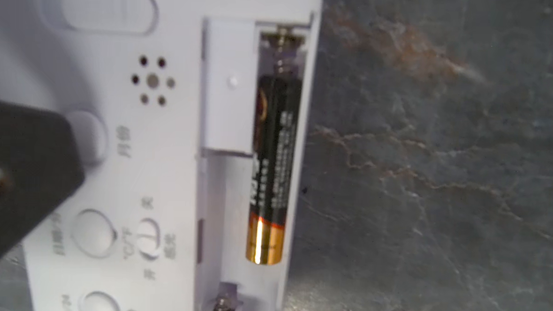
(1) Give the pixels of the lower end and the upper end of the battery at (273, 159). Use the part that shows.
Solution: (263, 264) and (284, 33)
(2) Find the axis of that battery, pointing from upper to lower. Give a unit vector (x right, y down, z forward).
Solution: (-0.09, 0.99, 0.04)
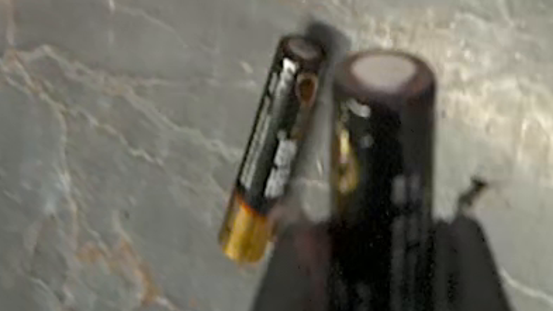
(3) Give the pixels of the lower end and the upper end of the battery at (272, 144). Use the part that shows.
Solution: (234, 261) and (308, 37)
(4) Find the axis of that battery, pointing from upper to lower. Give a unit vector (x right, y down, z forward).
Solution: (-0.30, 0.82, 0.49)
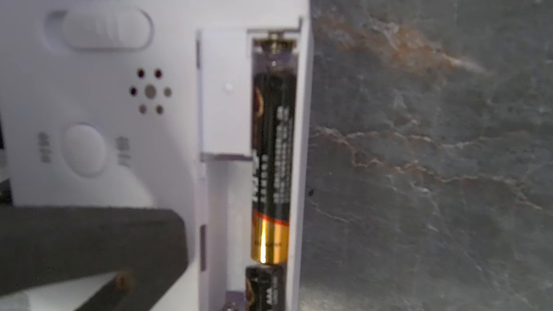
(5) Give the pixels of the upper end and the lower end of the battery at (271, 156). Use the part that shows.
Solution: (273, 33) and (269, 264)
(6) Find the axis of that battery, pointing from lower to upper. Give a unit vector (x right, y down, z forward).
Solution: (0.02, -1.00, 0.08)
